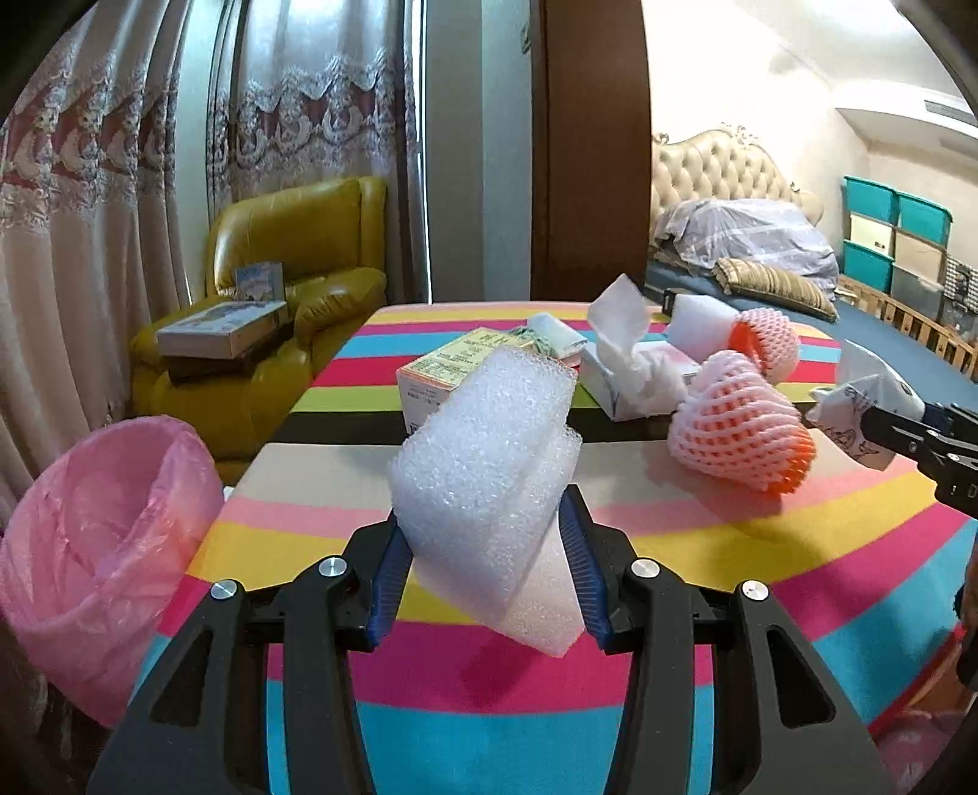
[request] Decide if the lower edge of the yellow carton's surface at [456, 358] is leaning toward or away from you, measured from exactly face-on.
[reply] toward
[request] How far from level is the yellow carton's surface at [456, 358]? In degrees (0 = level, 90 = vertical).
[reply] 2 deg
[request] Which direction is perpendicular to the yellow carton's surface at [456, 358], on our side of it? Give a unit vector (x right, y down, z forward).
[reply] [0.00, -0.85, -0.53]
